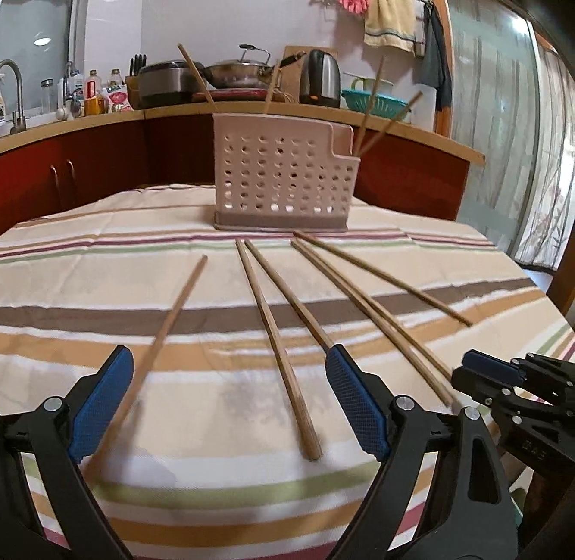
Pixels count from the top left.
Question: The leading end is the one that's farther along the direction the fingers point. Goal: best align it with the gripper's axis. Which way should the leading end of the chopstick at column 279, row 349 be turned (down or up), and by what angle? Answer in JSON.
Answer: {"turn": "down", "degrees": 21}

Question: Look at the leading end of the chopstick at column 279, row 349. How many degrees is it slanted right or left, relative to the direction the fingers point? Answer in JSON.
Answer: {"direction": "left", "degrees": 9}

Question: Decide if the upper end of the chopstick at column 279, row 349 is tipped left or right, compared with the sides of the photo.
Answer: left

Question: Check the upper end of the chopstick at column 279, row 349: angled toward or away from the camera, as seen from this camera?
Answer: away

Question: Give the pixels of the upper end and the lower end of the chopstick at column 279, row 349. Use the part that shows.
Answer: column 237, row 238 and column 317, row 459

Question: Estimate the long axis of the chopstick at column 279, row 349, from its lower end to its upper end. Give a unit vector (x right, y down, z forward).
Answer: (-0.32, -0.58, 0.75)

